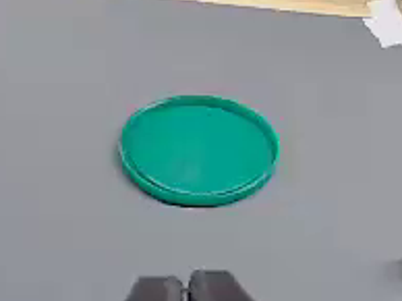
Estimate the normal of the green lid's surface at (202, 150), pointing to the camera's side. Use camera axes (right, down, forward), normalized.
[0.09, -0.72, -0.68]
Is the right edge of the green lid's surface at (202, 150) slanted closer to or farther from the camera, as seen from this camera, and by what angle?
8 deg farther from the camera
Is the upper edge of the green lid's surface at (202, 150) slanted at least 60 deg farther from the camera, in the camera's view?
no
